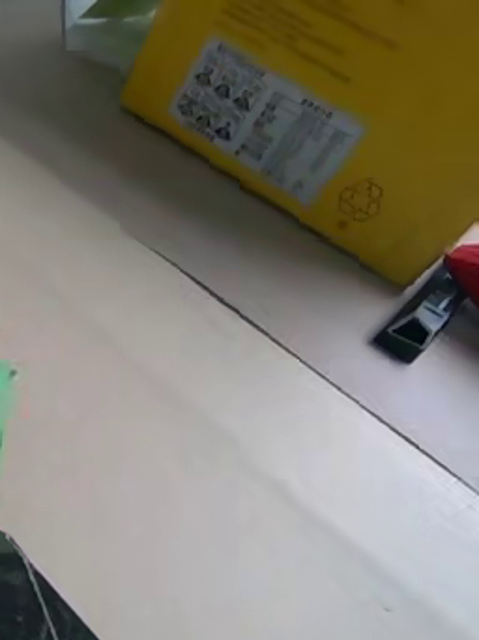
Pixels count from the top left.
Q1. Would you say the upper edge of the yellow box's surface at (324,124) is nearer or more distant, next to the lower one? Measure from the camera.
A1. nearer

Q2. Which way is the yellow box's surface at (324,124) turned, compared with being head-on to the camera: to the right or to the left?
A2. left

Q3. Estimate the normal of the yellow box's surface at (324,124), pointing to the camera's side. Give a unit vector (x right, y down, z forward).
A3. (-0.34, 0.37, -0.86)

